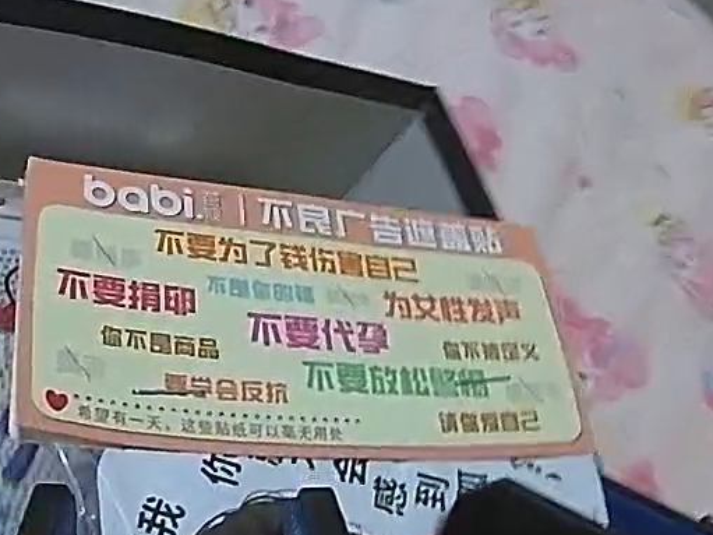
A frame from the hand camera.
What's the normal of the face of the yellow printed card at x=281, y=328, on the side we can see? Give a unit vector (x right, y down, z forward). [0.40, -0.50, -0.77]
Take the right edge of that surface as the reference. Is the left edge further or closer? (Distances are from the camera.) closer
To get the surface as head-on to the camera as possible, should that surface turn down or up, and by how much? turn it down by 28°
